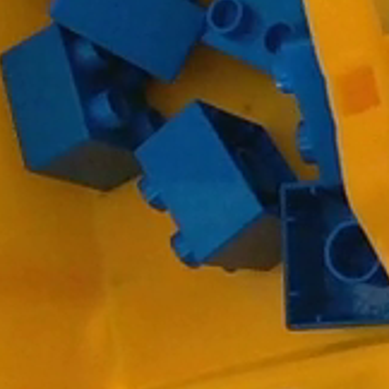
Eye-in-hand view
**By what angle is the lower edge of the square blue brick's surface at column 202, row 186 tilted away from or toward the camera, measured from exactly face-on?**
Toward by 9°.

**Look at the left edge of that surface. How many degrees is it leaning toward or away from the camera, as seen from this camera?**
Away by 33°.

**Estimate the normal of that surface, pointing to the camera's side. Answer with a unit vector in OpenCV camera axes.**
[-0.55, -0.12, -0.83]

